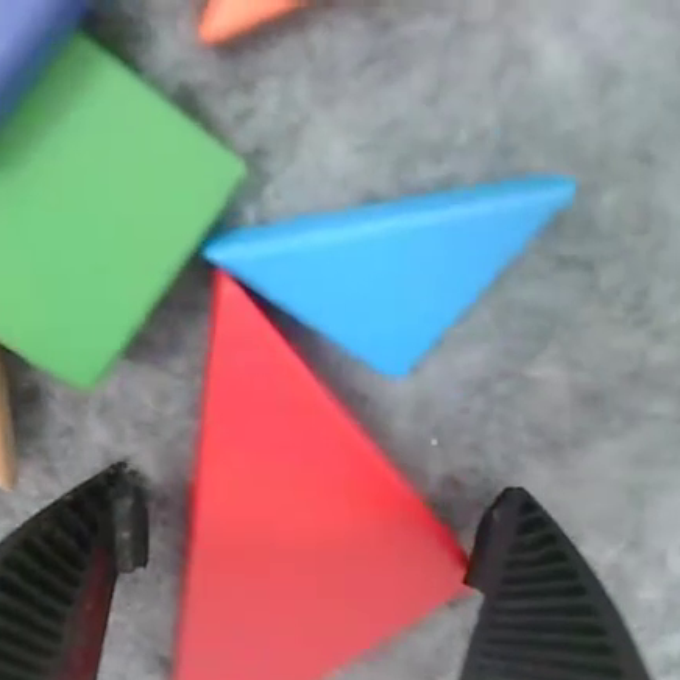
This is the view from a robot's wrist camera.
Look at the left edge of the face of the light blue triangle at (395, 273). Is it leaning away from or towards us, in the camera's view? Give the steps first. Normal (right, down, forward): x=0.19, y=0.41, z=-0.89
Result: Towards.
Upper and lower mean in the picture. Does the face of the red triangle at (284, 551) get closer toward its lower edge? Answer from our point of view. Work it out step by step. Normal (right, down, forward): x=0.18, y=0.38, z=-0.91
Result: No.
